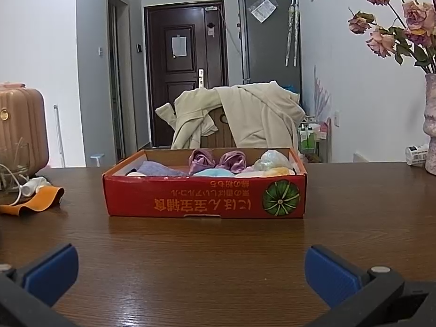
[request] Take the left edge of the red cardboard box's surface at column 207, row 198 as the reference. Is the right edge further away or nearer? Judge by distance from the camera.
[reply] Nearer.
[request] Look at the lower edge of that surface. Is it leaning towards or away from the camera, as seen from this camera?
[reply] Away.
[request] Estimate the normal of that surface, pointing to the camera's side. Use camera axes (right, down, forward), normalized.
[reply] (-0.10, 0.28, -0.96)
